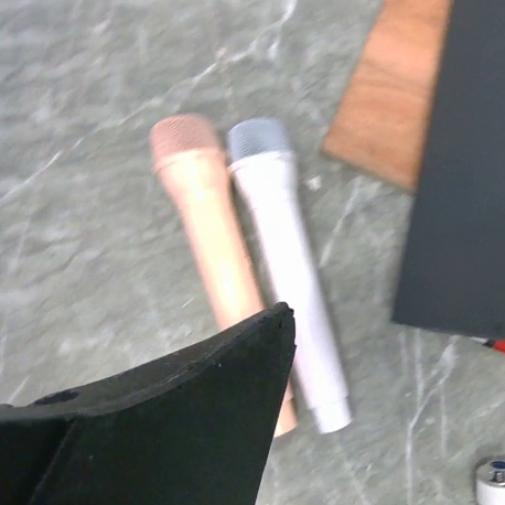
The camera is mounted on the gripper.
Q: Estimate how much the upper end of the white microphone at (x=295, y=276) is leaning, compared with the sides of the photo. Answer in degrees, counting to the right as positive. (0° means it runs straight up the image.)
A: -16
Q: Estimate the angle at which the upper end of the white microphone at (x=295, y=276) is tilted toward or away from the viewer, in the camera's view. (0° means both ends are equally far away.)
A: 0°
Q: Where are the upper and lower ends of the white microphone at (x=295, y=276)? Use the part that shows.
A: (x=251, y=119) and (x=338, y=429)
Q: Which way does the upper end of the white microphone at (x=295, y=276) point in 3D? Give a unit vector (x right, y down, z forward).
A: (-0.25, -0.96, 0.07)
